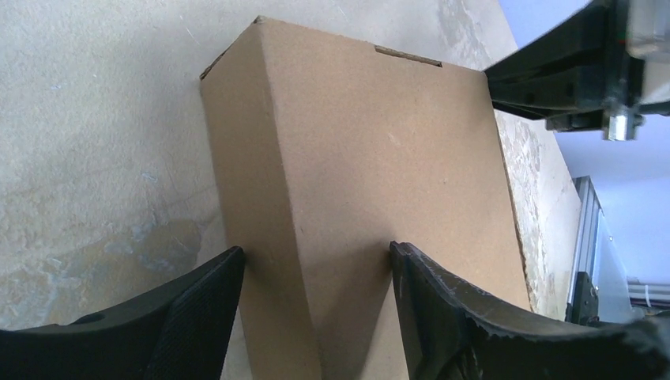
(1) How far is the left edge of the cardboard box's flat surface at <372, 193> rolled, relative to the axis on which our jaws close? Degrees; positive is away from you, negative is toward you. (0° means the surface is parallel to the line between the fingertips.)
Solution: -37
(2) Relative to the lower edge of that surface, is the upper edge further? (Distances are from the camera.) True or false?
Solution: True.
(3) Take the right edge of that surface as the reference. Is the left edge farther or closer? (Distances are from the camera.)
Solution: Closer.
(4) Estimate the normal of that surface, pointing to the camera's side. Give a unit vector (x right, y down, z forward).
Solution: x=0.60, y=-0.16, z=-0.79
